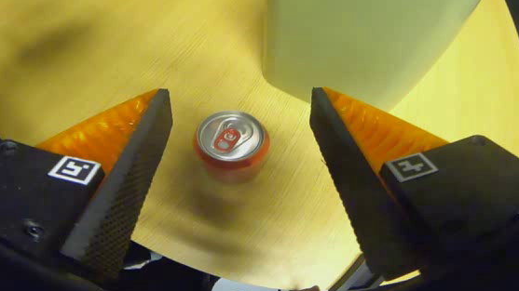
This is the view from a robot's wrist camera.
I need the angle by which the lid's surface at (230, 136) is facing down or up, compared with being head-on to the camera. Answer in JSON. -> {"direction": "up", "degrees": 11}
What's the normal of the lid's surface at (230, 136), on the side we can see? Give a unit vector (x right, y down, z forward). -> [0.12, -0.16, -0.98]
